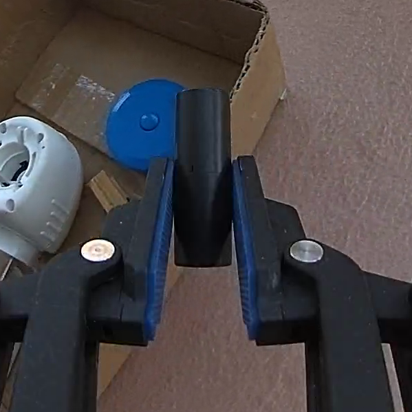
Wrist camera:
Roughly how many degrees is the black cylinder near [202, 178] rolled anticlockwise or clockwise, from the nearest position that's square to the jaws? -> 0°
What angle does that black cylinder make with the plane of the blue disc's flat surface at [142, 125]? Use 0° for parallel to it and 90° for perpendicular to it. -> 14°
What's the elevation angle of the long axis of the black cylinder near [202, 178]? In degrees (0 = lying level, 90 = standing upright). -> 13°
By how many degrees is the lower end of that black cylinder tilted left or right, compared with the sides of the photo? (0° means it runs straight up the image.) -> 0°
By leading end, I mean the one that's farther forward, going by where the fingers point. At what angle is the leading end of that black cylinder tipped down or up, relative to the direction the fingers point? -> up by 58°
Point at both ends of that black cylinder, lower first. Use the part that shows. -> [202, 267] and [203, 89]
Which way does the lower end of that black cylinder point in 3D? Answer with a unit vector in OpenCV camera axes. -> [0.00, 1.00, 0.04]
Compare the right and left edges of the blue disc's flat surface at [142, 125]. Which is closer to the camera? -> the right edge
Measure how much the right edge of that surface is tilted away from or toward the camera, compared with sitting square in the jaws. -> toward the camera by 15°
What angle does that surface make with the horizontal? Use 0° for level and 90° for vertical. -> 1°
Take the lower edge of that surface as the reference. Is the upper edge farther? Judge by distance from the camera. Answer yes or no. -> yes
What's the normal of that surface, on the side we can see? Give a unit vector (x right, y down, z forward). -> [-0.24, -0.20, -0.95]
